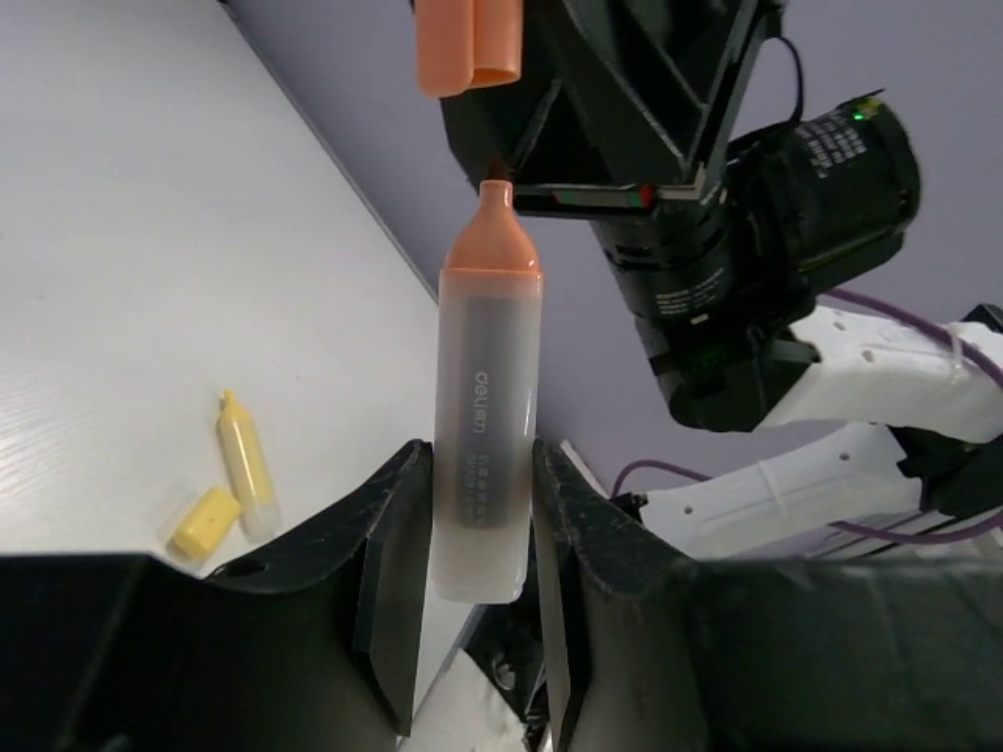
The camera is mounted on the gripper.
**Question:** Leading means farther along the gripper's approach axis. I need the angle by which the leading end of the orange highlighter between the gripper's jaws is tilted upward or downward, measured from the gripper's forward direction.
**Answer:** up by 45°

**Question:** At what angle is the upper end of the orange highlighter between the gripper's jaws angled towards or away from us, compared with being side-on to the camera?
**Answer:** towards by 7°

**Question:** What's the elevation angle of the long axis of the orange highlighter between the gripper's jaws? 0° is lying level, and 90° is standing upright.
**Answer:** 35°

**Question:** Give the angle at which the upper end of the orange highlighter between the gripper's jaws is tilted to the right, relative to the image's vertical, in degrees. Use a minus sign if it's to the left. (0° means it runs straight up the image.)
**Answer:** 2

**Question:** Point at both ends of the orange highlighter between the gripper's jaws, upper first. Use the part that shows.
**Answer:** (495, 175) and (477, 604)

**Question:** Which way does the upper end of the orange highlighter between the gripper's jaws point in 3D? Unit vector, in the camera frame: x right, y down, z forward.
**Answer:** (0.04, -1.00, -0.08)

